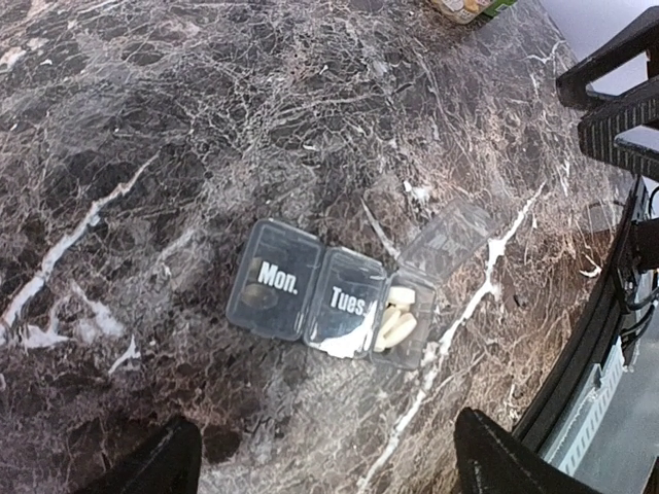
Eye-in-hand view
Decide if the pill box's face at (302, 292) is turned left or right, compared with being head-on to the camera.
Right.
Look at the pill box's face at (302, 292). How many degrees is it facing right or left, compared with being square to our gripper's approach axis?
Right by 28°.
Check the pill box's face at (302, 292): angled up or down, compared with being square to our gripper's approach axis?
Up.
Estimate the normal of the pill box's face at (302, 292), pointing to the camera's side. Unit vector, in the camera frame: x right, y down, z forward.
(0.42, -0.14, -0.89)
